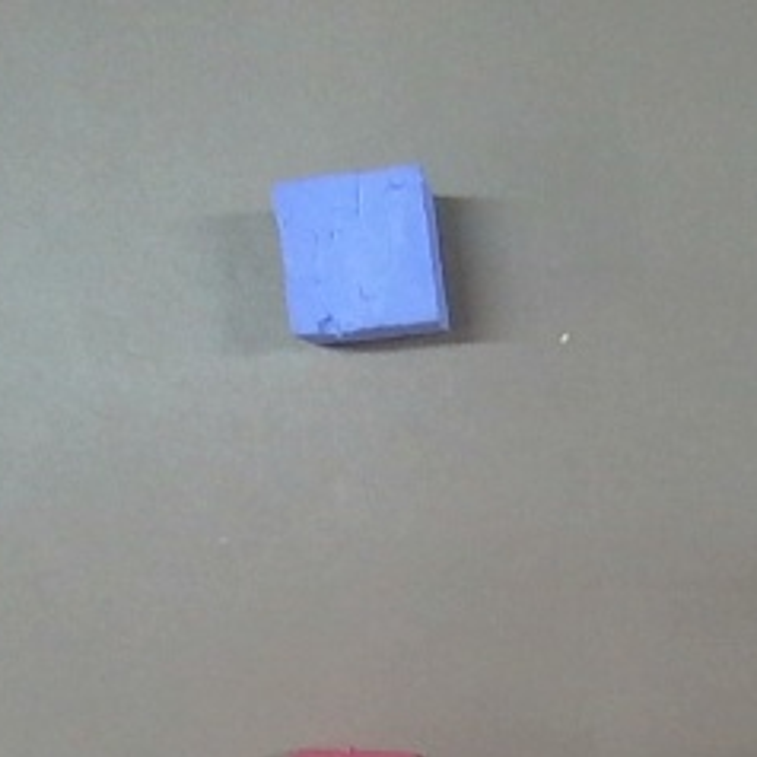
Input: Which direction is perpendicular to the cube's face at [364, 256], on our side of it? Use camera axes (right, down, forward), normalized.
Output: [-0.12, -0.03, -0.99]
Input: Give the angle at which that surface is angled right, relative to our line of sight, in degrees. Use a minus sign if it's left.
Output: -7
